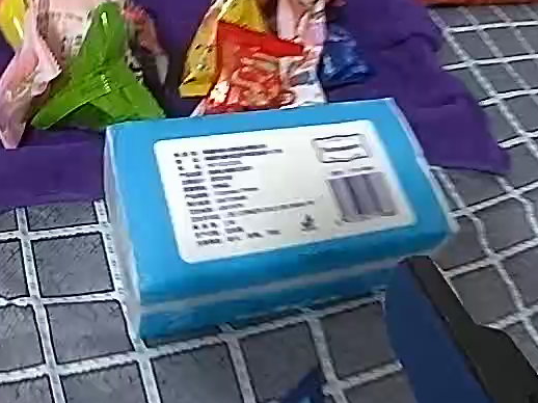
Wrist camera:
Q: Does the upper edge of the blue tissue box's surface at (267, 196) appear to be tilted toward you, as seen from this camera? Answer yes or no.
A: No.
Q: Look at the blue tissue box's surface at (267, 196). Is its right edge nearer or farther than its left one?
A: Farther.
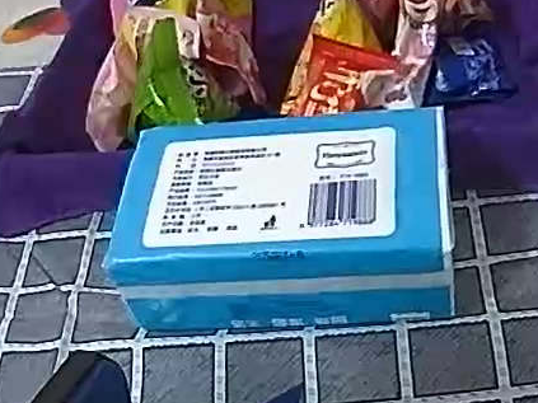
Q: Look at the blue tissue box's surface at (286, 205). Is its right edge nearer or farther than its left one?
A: Nearer.
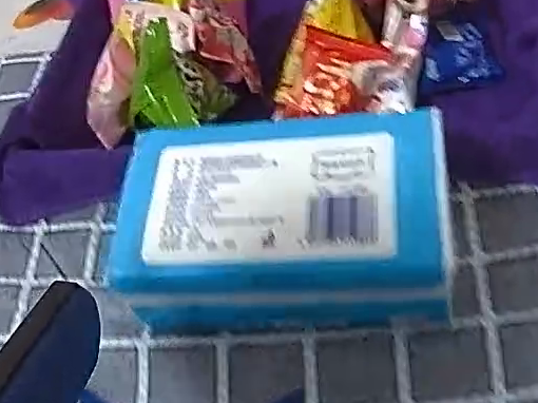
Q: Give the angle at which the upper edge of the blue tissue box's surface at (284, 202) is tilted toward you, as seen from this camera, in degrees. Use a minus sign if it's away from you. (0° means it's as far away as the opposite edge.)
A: -32
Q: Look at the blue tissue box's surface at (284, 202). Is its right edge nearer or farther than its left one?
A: Nearer.
